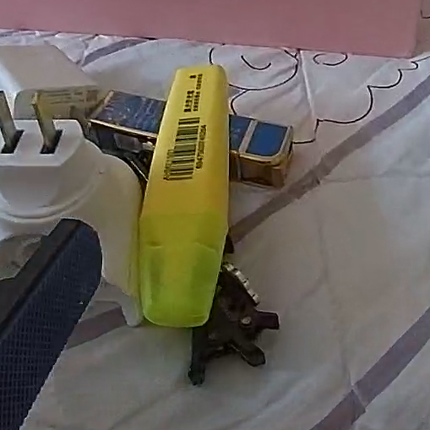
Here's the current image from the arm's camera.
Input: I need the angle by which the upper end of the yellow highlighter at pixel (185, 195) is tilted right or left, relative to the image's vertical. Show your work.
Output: Ends: upper (204, 63); lower (172, 327)
Result: 7° right
